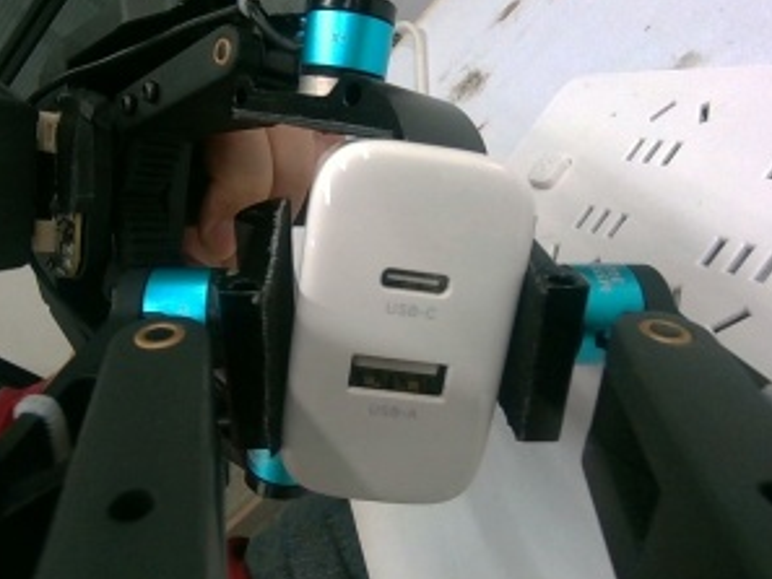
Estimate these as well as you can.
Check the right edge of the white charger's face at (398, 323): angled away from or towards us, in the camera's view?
Away from us
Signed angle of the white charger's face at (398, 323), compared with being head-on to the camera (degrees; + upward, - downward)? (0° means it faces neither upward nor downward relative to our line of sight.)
-17
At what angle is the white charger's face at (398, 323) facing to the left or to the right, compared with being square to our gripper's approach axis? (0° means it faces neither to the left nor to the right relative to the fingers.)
2° to the right
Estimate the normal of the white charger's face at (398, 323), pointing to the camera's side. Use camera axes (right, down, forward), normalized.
(0.12, 0.24, -0.96)
